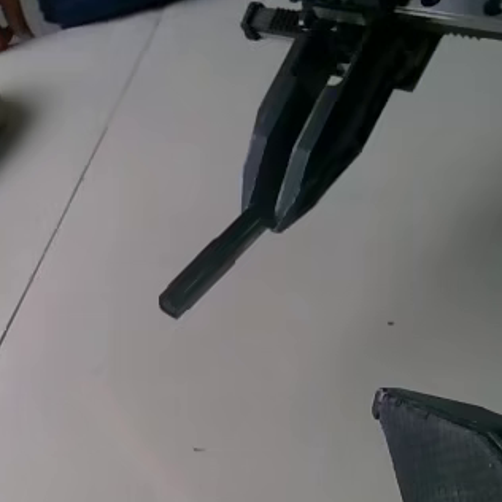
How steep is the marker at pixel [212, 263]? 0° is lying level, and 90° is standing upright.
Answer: 15°
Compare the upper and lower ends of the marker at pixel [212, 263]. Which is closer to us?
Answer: lower
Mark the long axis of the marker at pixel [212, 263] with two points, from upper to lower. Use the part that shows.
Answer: [261, 212] and [164, 312]
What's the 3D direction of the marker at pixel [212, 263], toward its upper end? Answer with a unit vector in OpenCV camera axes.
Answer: x=0.66, y=-0.69, z=0.29
